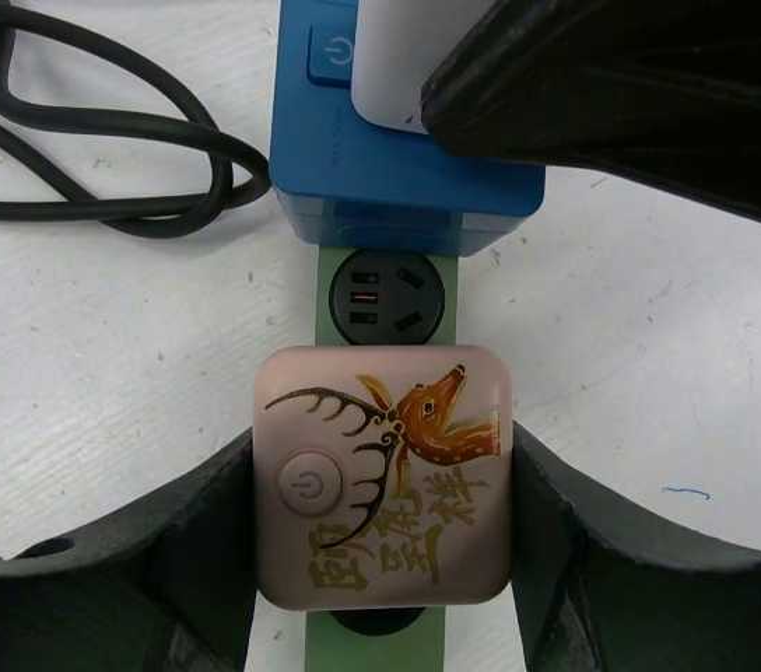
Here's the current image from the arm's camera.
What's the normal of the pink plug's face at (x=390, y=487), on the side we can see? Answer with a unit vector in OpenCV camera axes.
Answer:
x=0.00, y=-0.10, z=-0.99
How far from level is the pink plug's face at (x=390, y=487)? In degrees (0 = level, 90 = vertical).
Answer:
8°
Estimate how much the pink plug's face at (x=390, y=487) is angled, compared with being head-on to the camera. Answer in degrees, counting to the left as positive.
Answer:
-1
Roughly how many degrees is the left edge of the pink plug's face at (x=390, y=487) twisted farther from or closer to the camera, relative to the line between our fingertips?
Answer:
3° closer to the camera
